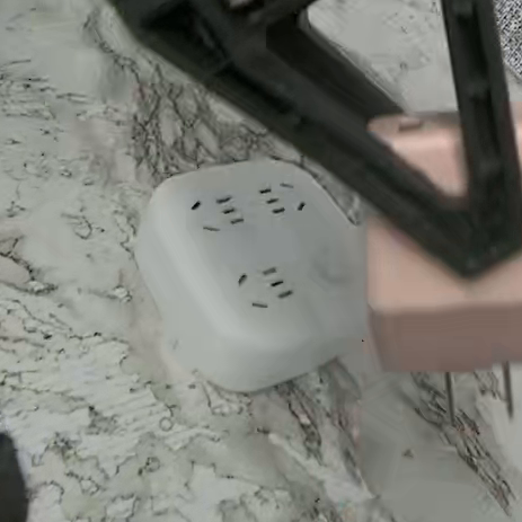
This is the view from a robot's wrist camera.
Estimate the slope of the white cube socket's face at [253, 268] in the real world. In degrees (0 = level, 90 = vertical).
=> 0°
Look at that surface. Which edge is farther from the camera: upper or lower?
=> the upper edge
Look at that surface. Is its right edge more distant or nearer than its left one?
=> more distant
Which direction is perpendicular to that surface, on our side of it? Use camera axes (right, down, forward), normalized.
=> (0.33, -0.66, -0.67)
